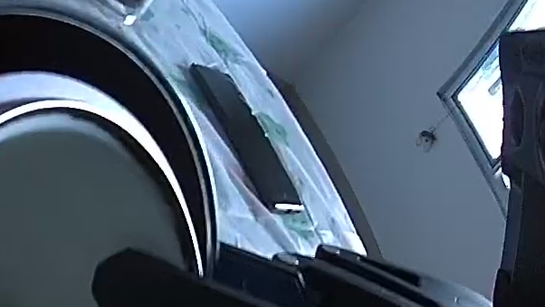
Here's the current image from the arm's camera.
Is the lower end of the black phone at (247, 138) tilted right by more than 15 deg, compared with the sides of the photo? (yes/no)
Yes.
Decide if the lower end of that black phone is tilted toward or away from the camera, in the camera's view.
Toward.
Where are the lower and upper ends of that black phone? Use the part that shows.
(289, 220) and (198, 59)
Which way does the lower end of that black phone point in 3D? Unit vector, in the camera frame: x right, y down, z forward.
(0.50, 0.81, -0.32)
